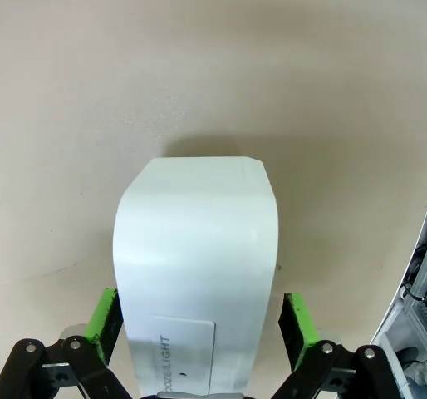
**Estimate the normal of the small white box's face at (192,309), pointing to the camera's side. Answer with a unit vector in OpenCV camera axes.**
[0.02, 0.36, -0.93]

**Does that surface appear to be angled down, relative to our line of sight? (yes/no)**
yes

